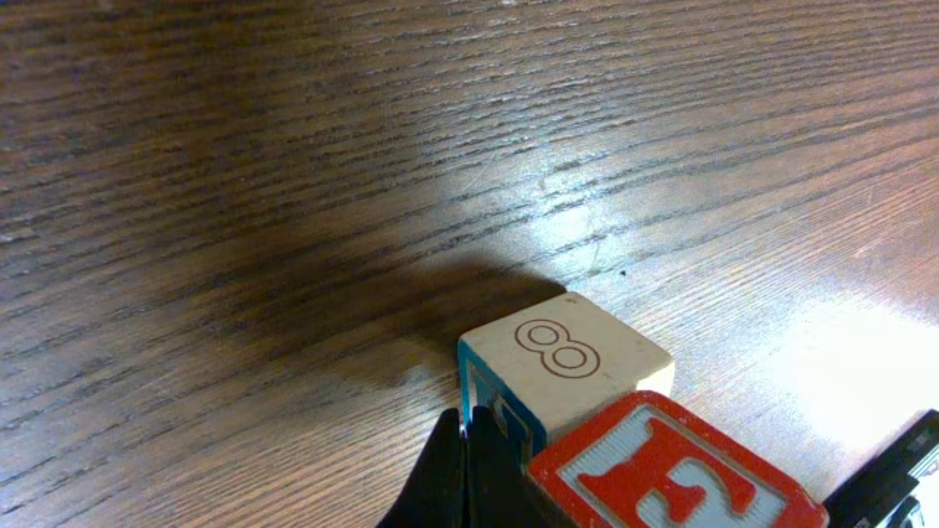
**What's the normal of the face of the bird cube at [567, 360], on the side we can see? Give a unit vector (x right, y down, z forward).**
x=-0.03, y=-0.85, z=-0.53

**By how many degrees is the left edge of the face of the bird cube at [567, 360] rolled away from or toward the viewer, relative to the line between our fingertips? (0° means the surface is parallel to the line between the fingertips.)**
Away by 2°.

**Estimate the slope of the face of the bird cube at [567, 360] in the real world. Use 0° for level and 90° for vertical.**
86°.

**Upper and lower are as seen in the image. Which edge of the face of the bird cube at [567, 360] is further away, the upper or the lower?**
Upper.

